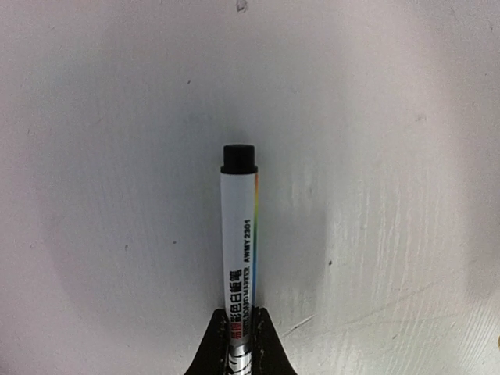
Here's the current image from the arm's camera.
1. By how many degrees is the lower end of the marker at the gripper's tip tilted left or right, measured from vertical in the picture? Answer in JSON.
{"direction": "right", "degrees": 1}
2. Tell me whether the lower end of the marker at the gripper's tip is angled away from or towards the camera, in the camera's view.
away
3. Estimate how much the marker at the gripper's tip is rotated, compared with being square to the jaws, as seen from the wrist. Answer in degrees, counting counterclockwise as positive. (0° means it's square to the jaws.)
0
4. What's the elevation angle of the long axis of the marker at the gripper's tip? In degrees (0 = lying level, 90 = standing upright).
1°
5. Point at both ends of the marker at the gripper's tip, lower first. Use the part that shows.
[240, 374] and [237, 144]
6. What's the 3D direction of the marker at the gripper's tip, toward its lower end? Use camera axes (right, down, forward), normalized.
x=0.00, y=0.98, z=0.22
